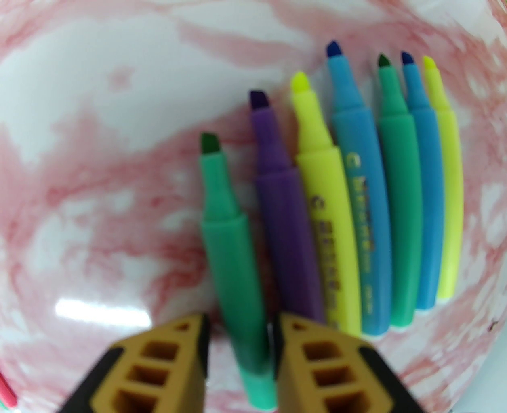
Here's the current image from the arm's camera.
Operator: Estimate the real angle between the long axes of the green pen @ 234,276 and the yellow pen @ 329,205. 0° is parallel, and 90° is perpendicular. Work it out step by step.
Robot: Ends: lower 265,411; upper 207,132
Axis, upper to lower (right, down, forward): x=0.17, y=0.97, z=0.16
Other ends: upper 295,73; lower 346,338
Other axis, lower to upper: x=-0.24, y=-0.96, z=-0.15
Result: 4°
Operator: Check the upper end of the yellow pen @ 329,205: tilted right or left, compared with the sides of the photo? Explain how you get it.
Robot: Ends: upper 295,73; lower 346,338
Result: left
